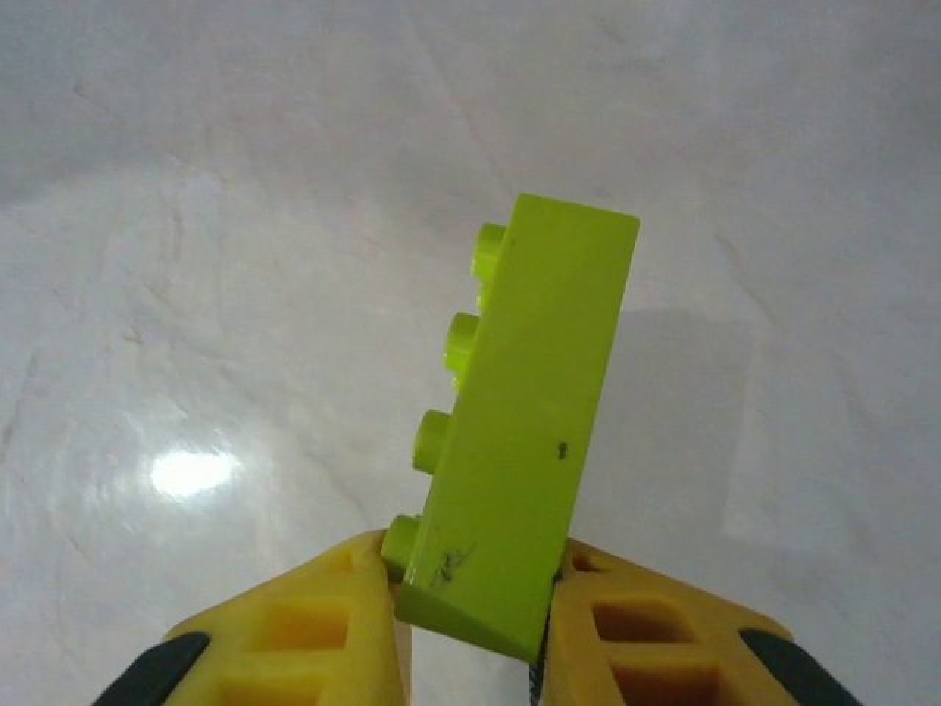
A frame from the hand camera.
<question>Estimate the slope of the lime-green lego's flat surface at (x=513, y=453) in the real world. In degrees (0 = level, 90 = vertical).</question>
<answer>1°</answer>
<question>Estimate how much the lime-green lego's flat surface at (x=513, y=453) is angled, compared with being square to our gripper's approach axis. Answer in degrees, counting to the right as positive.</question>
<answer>-4</answer>
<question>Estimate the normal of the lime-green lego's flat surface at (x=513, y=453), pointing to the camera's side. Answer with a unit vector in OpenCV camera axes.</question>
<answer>(-0.06, -0.21, -0.98)</answer>
